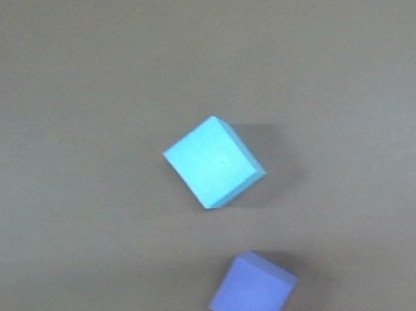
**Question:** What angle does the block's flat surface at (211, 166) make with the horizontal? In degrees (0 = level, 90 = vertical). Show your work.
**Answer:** Normal (right, down, forward): x=-0.25, y=-0.06, z=-0.97
Up: x=-0.27, y=-0.05, z=-0.96
Result: 1°

